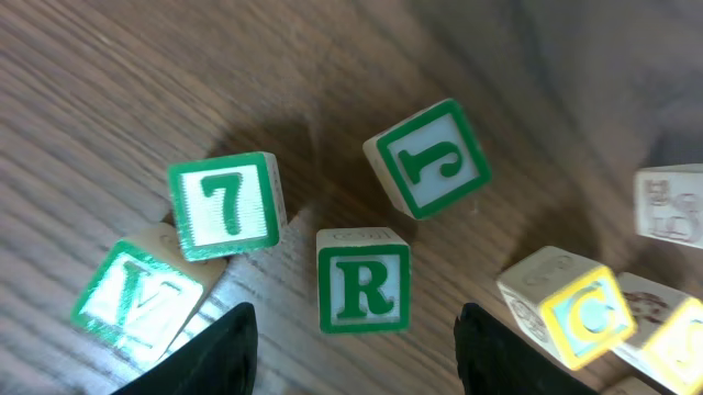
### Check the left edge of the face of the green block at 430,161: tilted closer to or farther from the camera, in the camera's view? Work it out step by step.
Normal (right, down, forward): (0.11, 0.08, -0.99)
Result: closer to the camera

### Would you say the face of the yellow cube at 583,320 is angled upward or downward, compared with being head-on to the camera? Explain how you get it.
Normal (right, down, forward): (0.11, 0.09, -0.99)
Result: downward

